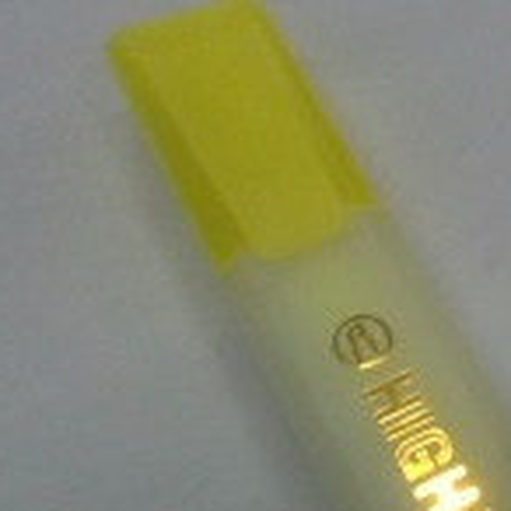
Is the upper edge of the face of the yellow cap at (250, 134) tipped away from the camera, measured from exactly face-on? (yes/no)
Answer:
yes
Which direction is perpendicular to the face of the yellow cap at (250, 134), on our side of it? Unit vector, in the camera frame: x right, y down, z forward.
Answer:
[-0.14, -0.30, -0.94]
